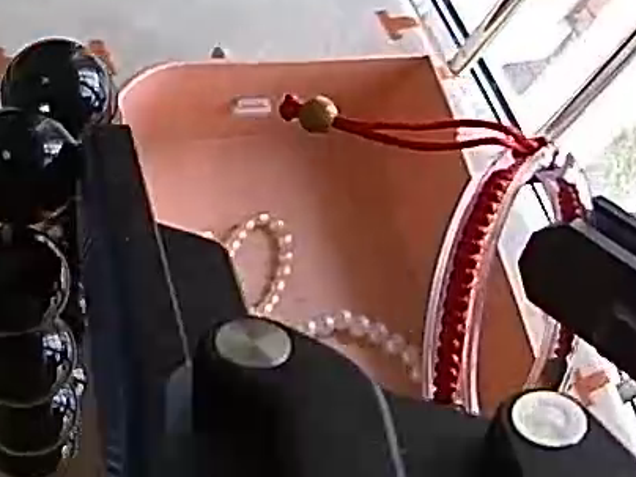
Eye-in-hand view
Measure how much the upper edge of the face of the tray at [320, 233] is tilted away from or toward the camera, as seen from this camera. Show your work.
Normal (right, down, forward): (0.43, -0.40, -0.81)
Result: Away by 27°
